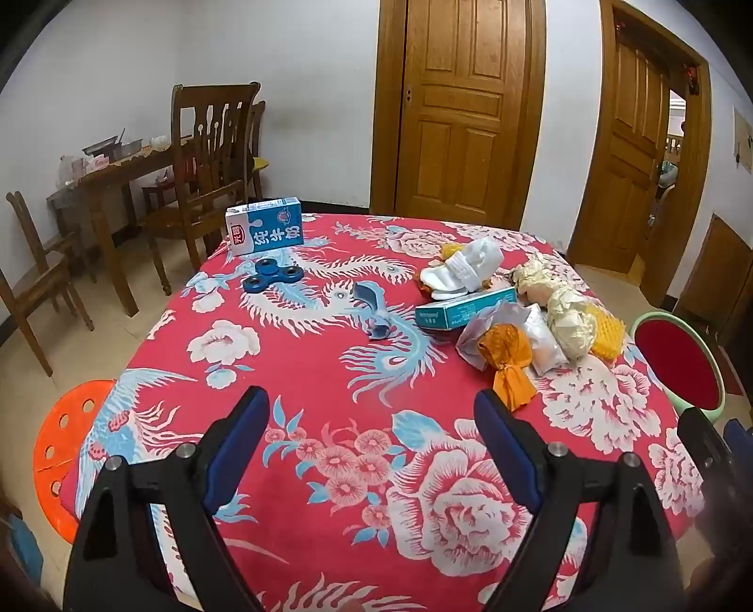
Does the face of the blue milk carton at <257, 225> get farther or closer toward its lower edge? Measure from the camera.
Farther

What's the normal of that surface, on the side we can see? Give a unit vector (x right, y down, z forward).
[0.38, 0.57, -0.73]

